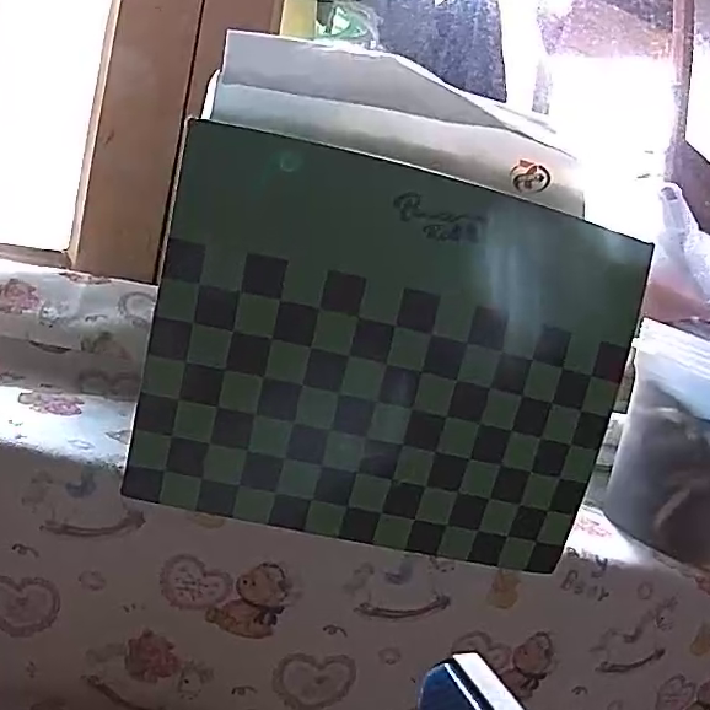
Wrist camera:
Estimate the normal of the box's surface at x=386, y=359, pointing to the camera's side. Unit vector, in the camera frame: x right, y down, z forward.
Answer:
(0.18, 0.22, -0.96)
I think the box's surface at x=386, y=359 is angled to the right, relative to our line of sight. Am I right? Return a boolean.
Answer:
true
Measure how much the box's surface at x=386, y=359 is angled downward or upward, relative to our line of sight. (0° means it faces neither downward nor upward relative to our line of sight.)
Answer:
down by 13 degrees
